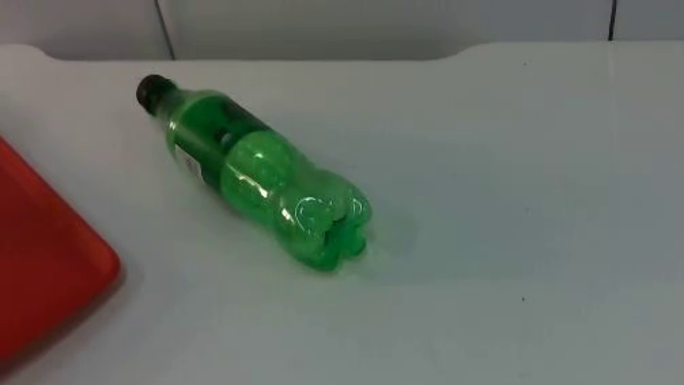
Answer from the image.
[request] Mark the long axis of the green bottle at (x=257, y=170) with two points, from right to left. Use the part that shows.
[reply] (x=360, y=252) and (x=143, y=78)
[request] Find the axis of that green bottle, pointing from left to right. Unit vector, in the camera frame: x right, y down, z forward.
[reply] x=0.65, y=0.49, z=-0.58
